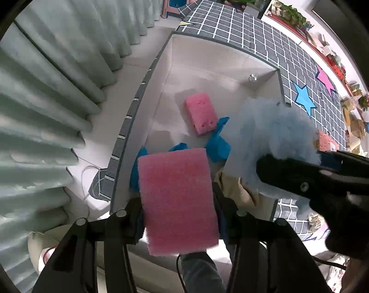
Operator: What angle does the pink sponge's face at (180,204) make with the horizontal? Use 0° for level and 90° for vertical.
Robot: 9 deg
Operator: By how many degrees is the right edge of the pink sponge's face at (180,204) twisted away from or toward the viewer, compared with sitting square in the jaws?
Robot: Toward by 1 deg
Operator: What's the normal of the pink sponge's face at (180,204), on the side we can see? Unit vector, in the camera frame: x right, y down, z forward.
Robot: [0.03, -0.29, -0.96]
